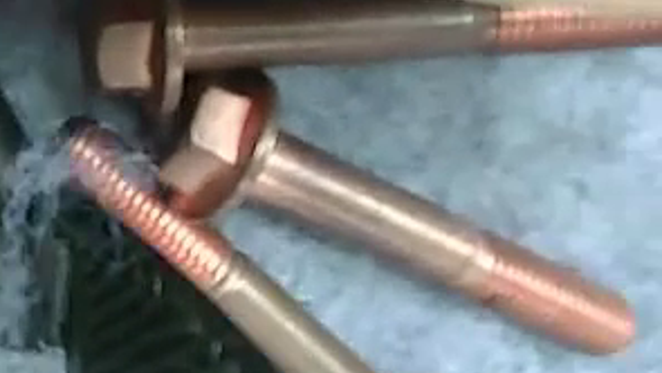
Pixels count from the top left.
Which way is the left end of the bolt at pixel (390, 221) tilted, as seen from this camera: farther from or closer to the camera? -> closer
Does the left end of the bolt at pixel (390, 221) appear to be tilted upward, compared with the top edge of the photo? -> yes
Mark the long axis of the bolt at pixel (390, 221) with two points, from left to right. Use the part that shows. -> (186, 122) and (631, 339)
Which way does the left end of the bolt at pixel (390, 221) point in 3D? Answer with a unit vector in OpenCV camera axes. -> x=-0.72, y=-0.36, z=-0.59
